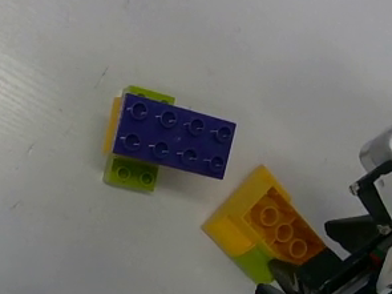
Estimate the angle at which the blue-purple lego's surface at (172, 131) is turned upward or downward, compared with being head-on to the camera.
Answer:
0 deg
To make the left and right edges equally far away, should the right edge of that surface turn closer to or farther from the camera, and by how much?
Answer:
Turn it closer to the camera by 20 deg
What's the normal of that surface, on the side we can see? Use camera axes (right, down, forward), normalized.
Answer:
(0.38, 0.02, -0.92)
